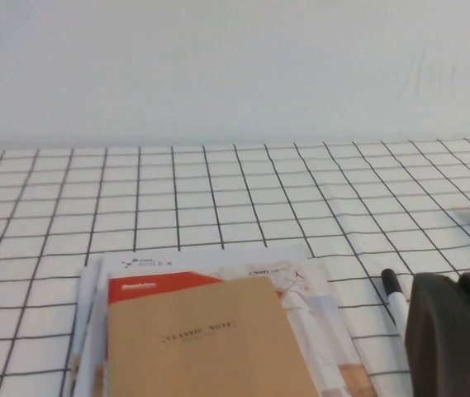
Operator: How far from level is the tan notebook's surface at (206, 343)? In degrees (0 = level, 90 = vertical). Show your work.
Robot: Normal (right, down, forward): (-0.04, -0.85, -0.53)
Up: (0.00, -0.86, -0.50)
Result: 3°
